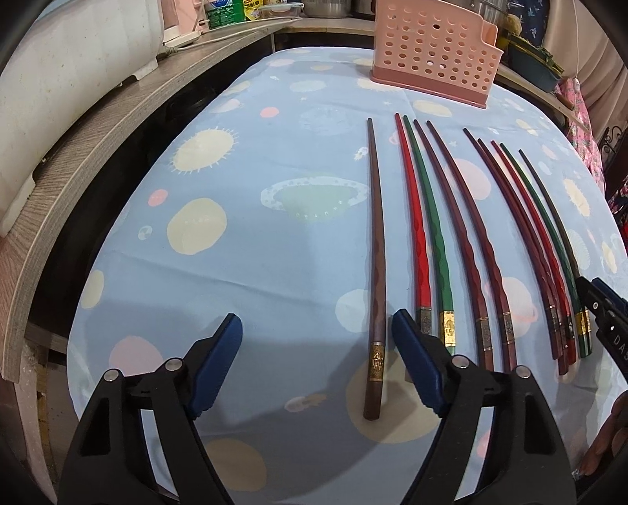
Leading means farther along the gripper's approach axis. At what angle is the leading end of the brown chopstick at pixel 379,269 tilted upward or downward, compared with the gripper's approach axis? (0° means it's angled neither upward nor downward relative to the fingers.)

Upward by 45 deg.

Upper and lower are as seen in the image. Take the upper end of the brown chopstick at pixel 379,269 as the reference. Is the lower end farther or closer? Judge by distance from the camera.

Closer.

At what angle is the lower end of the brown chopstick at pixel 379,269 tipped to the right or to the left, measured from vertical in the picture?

0 deg.

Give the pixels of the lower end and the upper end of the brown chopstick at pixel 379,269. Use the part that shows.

371,420 and 368,118

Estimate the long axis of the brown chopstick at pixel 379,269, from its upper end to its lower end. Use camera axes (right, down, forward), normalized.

x=-0.11, y=0.87, z=-0.47

